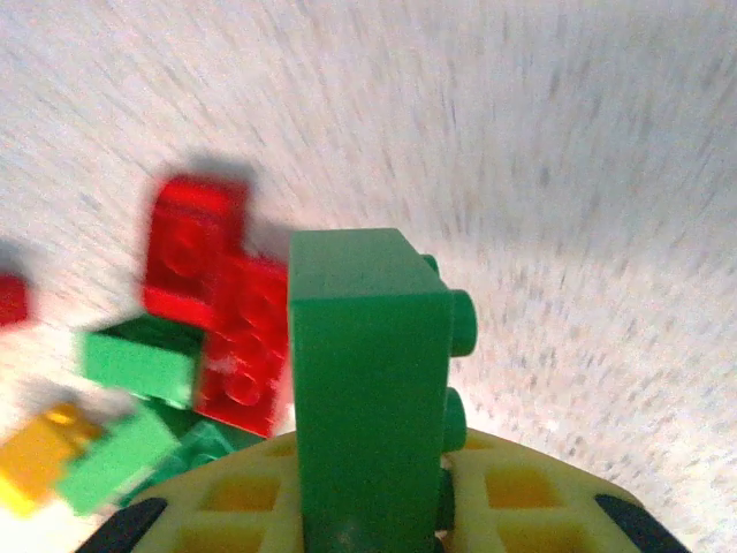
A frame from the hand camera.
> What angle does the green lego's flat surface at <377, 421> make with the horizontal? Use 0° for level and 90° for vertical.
22°.
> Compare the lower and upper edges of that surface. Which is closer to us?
The upper edge.
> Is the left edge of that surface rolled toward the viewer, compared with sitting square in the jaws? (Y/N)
Y
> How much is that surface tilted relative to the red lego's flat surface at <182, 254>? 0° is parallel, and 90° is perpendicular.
21°.
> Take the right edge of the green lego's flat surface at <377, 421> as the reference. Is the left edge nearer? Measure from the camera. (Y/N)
Y
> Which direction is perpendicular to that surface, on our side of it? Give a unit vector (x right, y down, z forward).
[0.14, 0.31, -0.94]
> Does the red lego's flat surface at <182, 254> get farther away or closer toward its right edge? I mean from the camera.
Closer.
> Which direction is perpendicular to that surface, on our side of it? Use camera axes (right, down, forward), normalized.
[-0.18, 0.13, -0.98]
